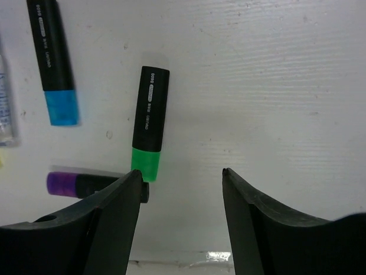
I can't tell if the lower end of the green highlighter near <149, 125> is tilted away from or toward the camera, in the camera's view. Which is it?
away from the camera
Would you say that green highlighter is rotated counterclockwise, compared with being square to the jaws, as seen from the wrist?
nope
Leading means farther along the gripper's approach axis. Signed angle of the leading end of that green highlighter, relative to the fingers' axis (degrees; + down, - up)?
-58
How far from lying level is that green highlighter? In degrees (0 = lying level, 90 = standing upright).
3°
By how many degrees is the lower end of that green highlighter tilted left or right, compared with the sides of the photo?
left by 6°
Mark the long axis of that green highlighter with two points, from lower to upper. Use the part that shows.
<143, 181> and <155, 67>
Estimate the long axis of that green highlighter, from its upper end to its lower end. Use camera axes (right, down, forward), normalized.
[-0.15, 0.95, 0.28]
